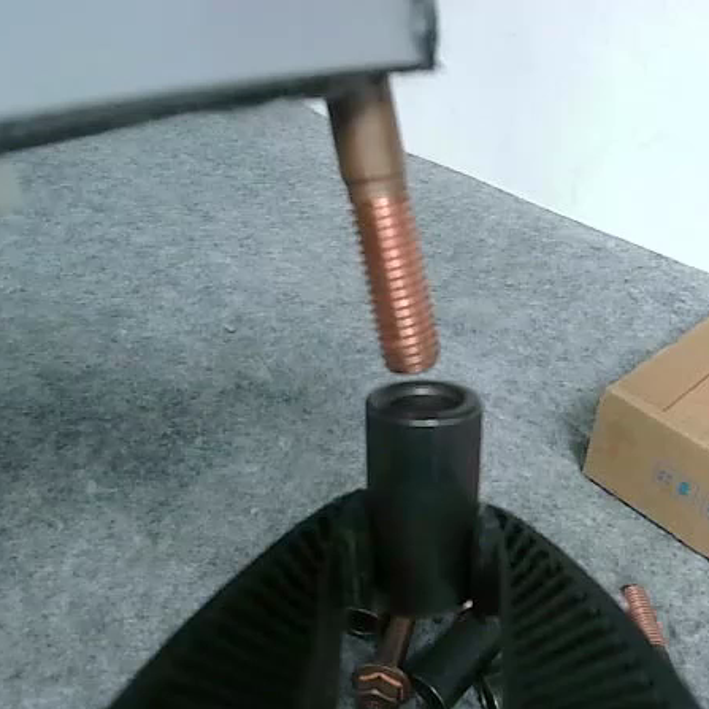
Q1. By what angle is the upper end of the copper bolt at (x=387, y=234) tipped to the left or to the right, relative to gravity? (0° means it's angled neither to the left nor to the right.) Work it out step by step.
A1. Ends: upper (x=357, y=81); lower (x=414, y=372)
Axis, lower to upper (right, down, forward): [-0.20, -0.94, -0.28]
Up: [-0.02, -0.81, -0.58]
Result: to the left by 12°

